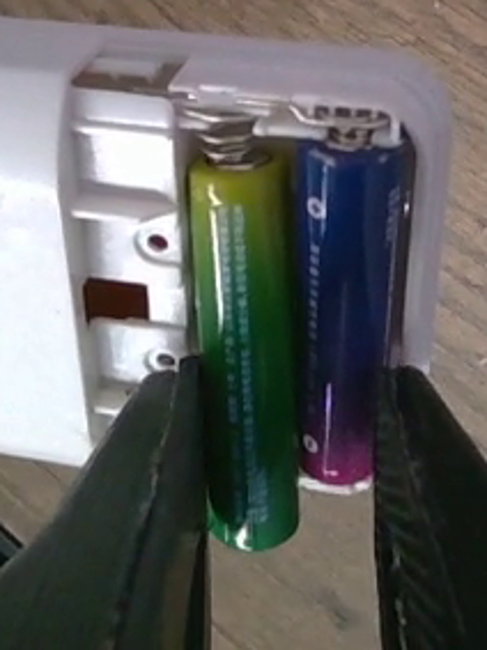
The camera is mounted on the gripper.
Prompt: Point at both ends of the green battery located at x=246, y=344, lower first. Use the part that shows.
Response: x=258, y=550 and x=235, y=157

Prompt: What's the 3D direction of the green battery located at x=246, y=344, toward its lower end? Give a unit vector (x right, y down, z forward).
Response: [0.06, 0.85, 0.52]

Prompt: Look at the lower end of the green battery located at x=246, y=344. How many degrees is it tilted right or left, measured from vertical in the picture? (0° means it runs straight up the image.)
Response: 3 degrees right

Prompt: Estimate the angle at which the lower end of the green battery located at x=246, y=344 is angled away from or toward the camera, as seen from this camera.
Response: 34 degrees away from the camera

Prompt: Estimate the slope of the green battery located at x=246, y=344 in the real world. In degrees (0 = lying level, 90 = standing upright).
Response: 5 degrees

